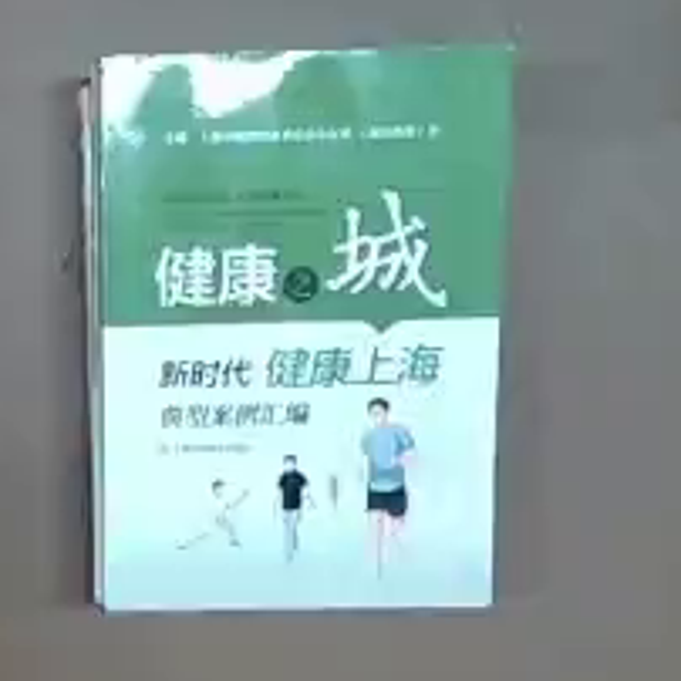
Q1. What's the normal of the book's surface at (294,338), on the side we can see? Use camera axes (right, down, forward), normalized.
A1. [0.25, 0.06, -0.97]

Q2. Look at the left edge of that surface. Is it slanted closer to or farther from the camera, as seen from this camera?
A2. Closer

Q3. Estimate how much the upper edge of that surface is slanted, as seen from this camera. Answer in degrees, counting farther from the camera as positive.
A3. -4

